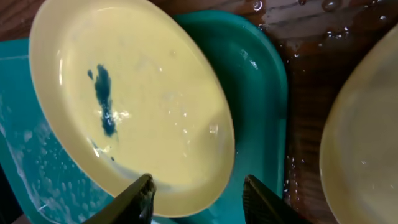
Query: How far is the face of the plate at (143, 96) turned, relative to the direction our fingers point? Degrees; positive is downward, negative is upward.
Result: 1
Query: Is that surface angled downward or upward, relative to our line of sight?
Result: Down
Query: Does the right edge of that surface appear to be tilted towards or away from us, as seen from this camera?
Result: Towards
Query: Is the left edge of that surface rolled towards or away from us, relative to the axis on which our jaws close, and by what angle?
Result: Away by 23°
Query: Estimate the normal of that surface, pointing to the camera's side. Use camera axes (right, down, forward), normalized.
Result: x=-0.39, y=0.39, z=-0.83
